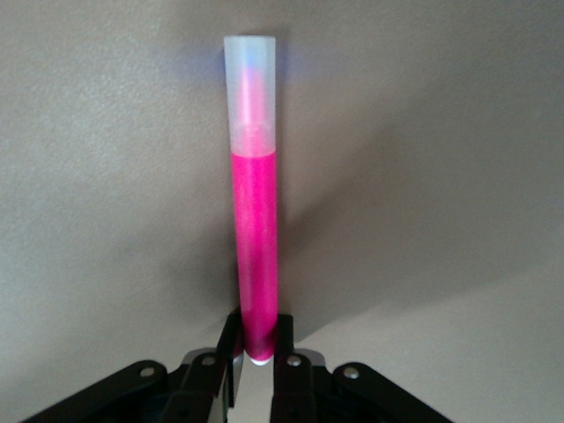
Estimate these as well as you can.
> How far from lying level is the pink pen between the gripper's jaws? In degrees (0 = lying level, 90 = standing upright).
1 degree
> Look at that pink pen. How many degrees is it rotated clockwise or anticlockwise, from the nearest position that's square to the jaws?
0 degrees
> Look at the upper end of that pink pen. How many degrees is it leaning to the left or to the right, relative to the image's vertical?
left by 3 degrees
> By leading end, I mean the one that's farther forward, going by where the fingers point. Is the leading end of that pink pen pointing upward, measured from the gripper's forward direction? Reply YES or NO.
NO
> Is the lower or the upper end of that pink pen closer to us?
upper
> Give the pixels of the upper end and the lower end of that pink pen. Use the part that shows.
<247, 36> and <262, 364>
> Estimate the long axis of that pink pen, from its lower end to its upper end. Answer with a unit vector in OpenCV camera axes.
[-0.01, -0.90, -0.43]
